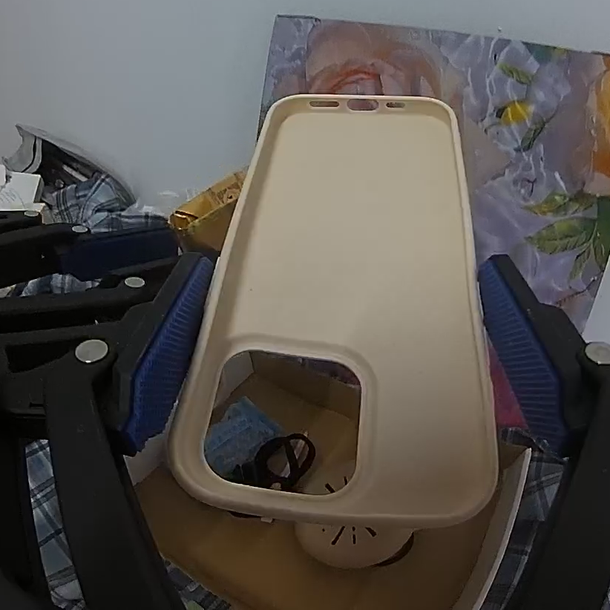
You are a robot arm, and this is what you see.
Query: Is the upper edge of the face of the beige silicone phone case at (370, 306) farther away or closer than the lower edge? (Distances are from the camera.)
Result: Farther away
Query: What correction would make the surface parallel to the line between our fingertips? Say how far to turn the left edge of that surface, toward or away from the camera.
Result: 0°
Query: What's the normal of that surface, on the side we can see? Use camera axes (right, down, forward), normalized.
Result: (-0.07, -0.48, -0.87)
